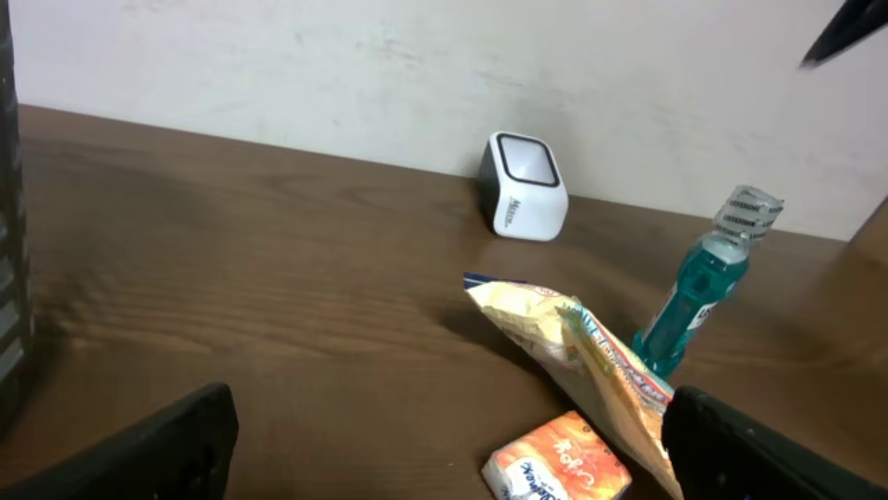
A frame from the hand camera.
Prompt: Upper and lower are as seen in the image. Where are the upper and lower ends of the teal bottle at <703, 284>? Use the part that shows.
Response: <763, 191> and <648, 369>

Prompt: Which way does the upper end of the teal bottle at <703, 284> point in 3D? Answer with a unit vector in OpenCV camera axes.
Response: x=0.19, y=-0.81, z=-0.55

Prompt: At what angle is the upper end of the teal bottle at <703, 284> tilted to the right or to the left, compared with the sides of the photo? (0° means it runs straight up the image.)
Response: Right by 33°.

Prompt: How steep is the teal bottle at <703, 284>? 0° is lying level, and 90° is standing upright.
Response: 86°.

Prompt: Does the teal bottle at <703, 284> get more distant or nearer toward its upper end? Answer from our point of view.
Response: Nearer.

